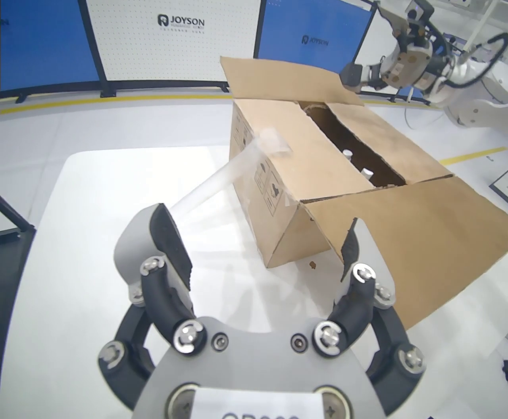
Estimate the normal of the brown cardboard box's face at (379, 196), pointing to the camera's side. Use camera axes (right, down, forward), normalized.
[0.15, -0.64, -0.76]
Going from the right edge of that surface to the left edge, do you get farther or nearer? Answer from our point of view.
nearer
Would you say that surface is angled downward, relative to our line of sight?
no
